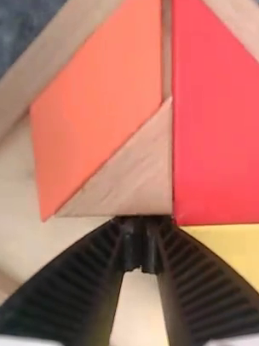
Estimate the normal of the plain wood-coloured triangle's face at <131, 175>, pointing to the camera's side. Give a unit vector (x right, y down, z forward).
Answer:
[-0.06, 0.31, -0.95]
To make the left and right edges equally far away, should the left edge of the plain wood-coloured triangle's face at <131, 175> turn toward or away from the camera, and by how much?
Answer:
Turn it toward the camera by 3 degrees.
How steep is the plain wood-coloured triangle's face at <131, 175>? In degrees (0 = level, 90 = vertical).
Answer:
1 degree.
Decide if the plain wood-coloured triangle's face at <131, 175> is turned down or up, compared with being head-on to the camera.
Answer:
Down.
